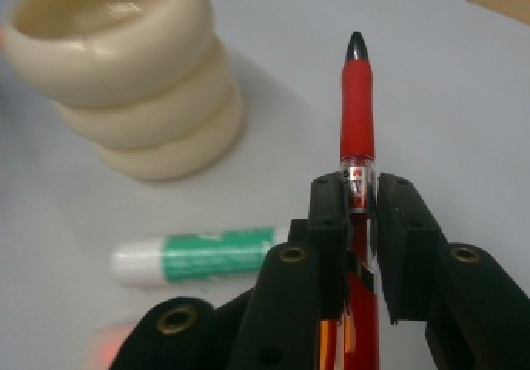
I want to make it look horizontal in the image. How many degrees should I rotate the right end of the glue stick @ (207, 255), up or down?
Turn it 9 degrees down
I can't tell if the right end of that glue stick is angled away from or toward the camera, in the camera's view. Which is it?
Toward
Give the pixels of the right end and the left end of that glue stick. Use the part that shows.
(288, 241) and (111, 271)
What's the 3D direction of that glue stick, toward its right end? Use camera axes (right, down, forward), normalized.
(0.97, -0.17, -0.17)
